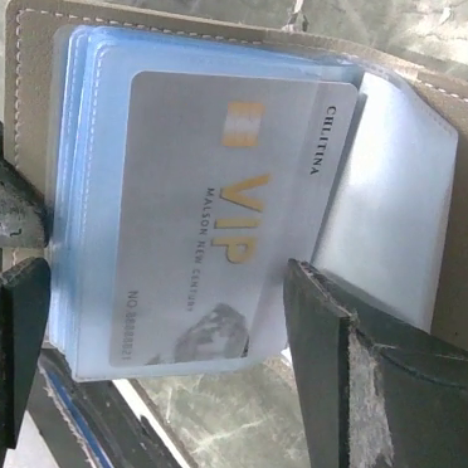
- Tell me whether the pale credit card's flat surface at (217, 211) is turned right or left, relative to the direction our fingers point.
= right
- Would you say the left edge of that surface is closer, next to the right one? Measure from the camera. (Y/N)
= Y
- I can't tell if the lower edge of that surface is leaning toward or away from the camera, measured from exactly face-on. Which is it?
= away
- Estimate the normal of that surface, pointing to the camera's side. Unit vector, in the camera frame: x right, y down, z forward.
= (0.32, 0.50, -0.80)
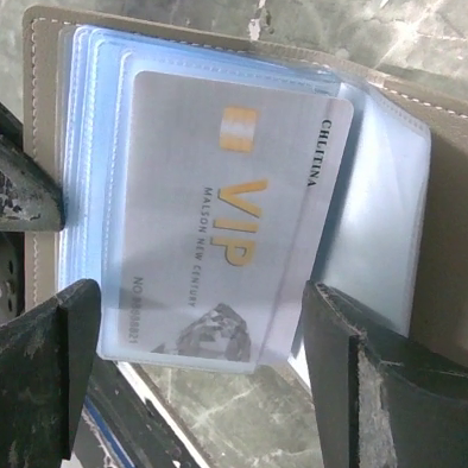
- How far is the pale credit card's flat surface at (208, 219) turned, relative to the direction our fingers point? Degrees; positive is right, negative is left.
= -4
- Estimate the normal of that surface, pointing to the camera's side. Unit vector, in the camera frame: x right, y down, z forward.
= (-0.04, 0.47, -0.88)
